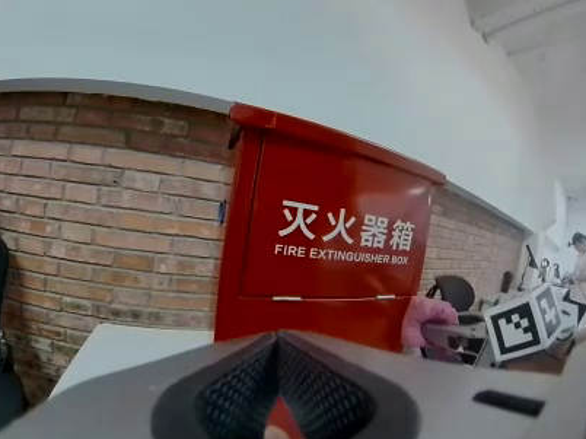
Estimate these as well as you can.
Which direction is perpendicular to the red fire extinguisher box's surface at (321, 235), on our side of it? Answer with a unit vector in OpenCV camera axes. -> (0.34, 0.07, -0.94)
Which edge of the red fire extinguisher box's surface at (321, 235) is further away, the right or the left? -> Right.
